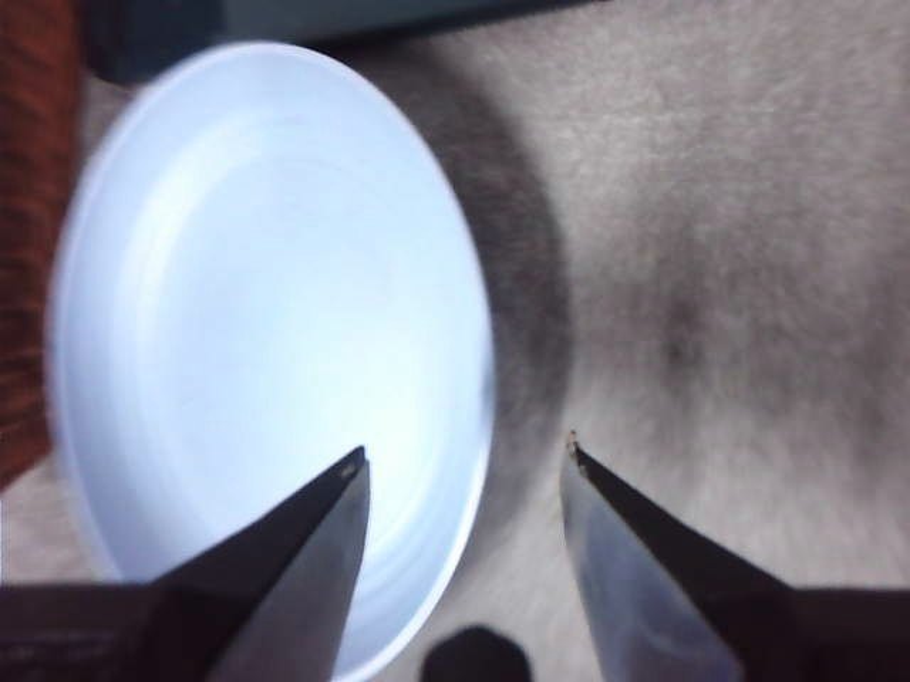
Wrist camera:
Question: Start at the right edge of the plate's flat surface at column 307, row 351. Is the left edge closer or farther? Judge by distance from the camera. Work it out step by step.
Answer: Normal (right, down, forward): x=-0.53, y=0.03, z=-0.85
Result: farther

